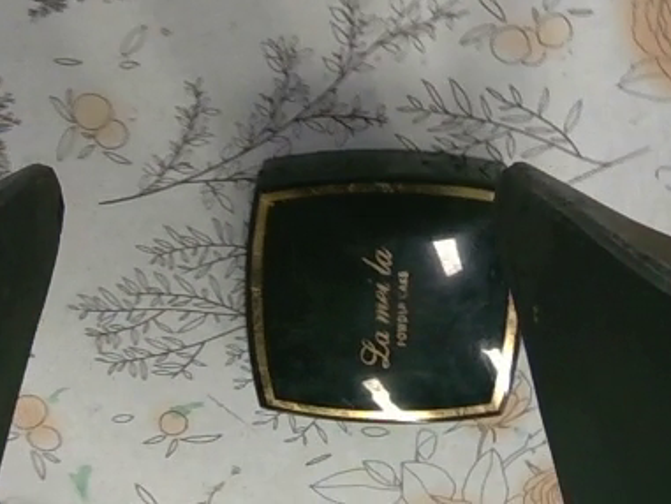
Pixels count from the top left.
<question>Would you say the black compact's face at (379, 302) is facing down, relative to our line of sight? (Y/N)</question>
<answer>Y</answer>
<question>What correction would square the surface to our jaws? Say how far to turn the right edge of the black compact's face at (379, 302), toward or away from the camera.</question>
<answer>Turn it 3 degrees away from the camera</answer>
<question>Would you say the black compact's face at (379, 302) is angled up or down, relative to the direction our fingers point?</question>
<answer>Up</answer>
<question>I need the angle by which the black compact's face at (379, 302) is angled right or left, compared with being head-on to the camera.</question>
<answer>3 degrees right</answer>
